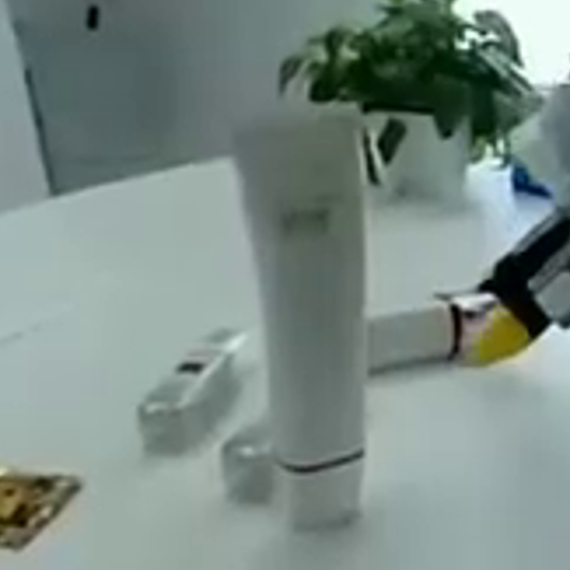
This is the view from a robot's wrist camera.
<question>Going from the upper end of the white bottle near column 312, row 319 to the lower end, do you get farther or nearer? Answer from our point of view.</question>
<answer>Farther.</answer>
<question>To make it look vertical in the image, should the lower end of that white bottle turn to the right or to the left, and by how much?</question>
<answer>Turn it 4 degrees left.</answer>
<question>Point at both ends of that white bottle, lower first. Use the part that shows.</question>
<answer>column 319, row 526 and column 290, row 114</answer>
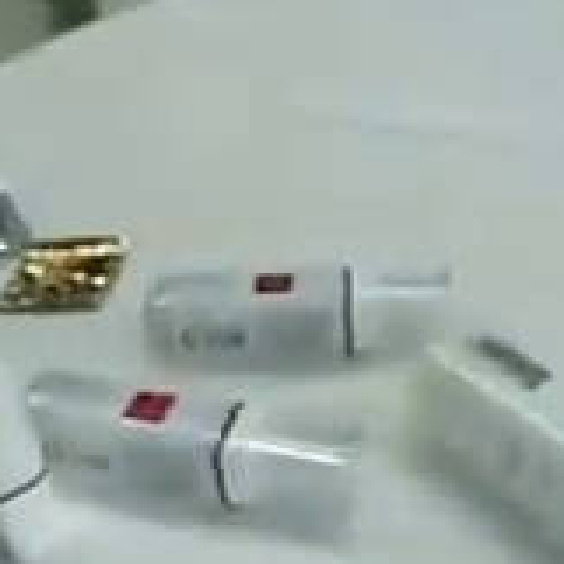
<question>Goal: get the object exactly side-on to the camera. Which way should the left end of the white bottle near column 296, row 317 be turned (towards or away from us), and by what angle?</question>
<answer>Turn it 5 degrees towards us.</answer>
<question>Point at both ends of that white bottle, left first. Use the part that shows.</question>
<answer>column 145, row 322 and column 448, row 313</answer>
